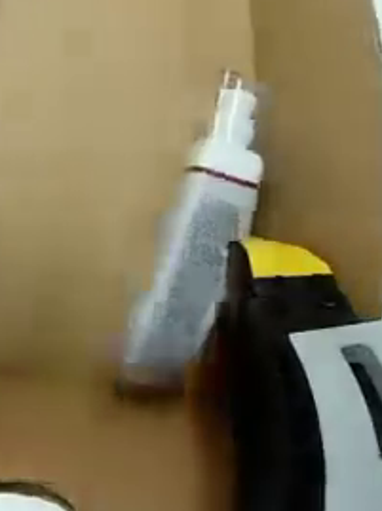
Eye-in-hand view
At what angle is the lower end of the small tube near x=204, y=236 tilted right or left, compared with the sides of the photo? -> left by 18 degrees
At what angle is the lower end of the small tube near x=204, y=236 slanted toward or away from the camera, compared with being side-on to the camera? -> toward by 5 degrees
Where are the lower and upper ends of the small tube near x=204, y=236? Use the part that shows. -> x=141, y=388 and x=245, y=76
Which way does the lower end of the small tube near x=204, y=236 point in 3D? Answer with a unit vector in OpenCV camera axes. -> x=-0.30, y=0.95, z=-0.03
